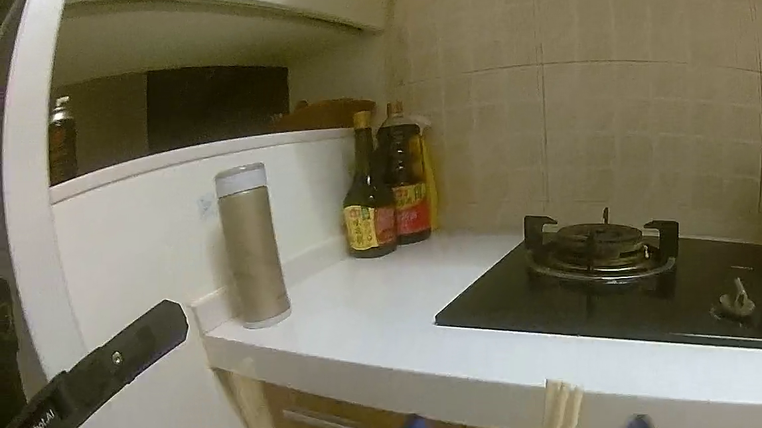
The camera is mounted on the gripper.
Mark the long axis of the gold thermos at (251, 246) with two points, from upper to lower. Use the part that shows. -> (238, 166) and (269, 325)
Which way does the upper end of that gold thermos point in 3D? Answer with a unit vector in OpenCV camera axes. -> [-0.14, -0.98, -0.11]
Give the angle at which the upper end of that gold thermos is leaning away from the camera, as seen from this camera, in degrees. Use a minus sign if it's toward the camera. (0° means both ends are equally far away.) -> -7
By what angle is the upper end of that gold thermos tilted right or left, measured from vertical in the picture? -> 11° left
